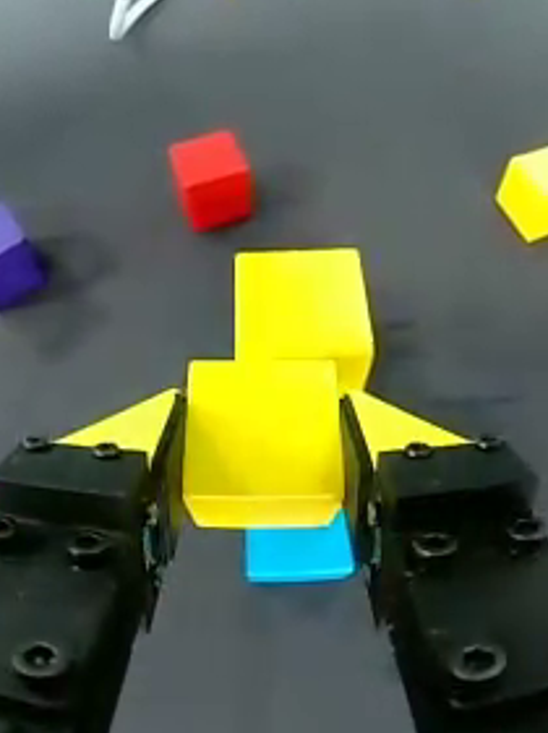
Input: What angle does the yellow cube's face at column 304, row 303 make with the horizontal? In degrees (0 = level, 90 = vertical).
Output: 3°
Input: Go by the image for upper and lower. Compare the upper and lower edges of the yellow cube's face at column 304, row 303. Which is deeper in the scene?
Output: upper
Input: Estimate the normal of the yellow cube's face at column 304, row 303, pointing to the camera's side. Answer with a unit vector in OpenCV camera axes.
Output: (-0.03, -0.40, -0.92)
